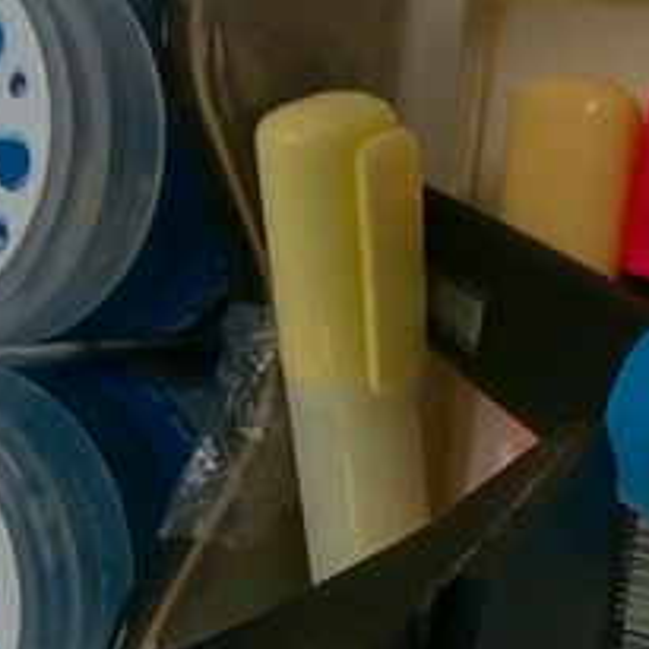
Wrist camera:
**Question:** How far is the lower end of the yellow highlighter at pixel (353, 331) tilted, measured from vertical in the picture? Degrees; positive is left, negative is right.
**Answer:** -2

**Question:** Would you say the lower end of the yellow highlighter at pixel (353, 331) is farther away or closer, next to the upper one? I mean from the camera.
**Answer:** Farther away.

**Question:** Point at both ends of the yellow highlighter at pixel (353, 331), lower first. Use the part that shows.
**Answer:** (363, 571) and (344, 93)

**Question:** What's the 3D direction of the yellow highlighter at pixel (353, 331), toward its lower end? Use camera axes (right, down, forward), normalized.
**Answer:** x=0.04, y=0.93, z=0.36

